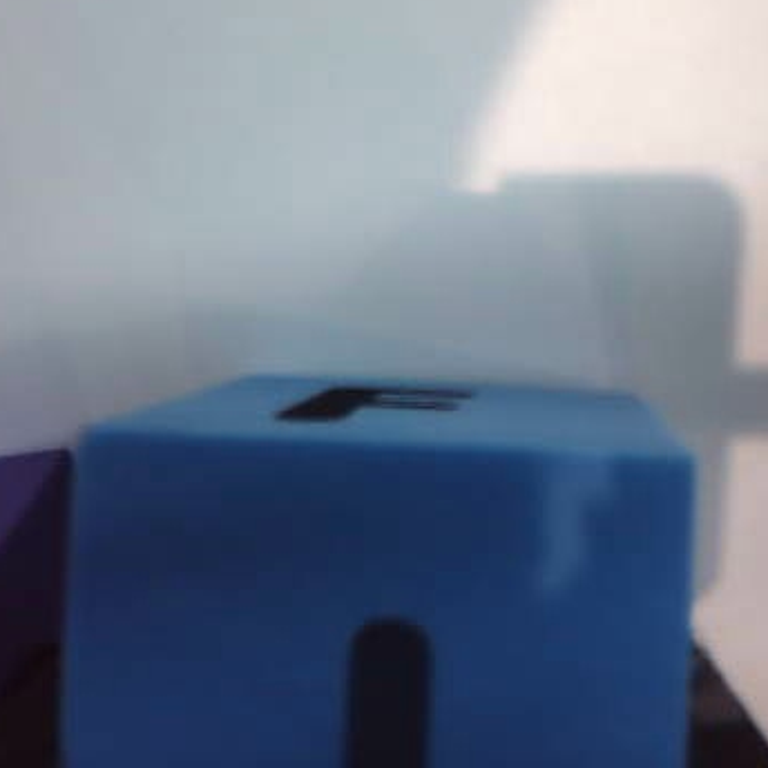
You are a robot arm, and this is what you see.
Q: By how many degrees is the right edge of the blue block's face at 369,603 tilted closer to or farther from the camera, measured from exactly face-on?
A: 7 degrees closer to the camera
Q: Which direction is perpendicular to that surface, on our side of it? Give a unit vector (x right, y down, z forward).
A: x=-0.11, y=0.06, z=-0.99
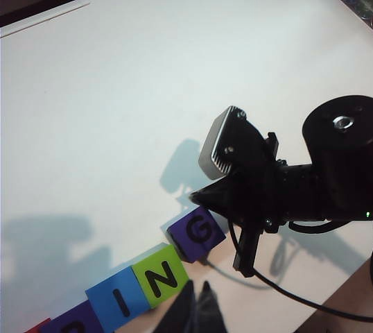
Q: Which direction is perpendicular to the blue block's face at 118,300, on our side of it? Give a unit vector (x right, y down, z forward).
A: x=0.09, y=-0.27, z=-0.96
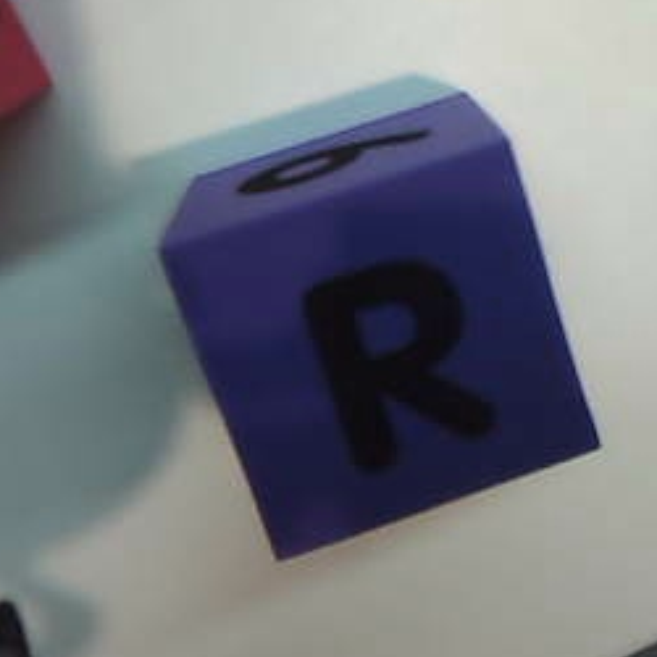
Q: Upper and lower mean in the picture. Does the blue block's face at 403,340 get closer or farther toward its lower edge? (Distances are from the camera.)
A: farther
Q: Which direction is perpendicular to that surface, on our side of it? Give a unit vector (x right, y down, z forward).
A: x=0.02, y=0.31, z=-0.95
